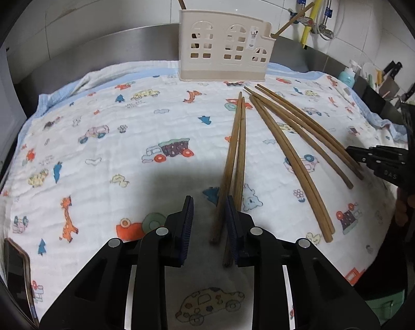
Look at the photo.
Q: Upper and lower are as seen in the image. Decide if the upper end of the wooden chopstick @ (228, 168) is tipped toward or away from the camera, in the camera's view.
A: Away
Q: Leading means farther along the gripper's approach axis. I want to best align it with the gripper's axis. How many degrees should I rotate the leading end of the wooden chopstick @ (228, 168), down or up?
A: Turn it down by 35 deg
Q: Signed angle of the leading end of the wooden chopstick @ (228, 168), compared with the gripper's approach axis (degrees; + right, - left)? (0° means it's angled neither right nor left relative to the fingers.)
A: 16
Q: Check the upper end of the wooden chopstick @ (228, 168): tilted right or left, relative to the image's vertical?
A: Right
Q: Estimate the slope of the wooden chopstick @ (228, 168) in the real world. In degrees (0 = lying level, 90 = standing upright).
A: 0 deg
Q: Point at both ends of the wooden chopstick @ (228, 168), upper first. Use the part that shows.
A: (241, 92) and (213, 243)
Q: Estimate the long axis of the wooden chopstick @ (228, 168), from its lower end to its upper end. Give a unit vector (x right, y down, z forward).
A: (0.23, -0.77, 0.60)
